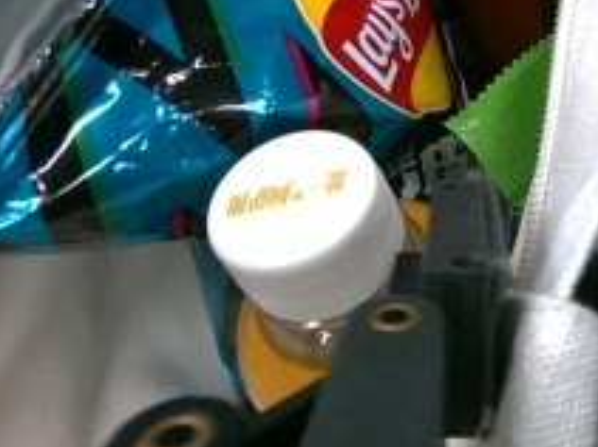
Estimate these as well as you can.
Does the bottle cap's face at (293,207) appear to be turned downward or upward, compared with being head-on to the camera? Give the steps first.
Normal (right, down, forward): [-0.36, -0.52, -0.77]
Result: up
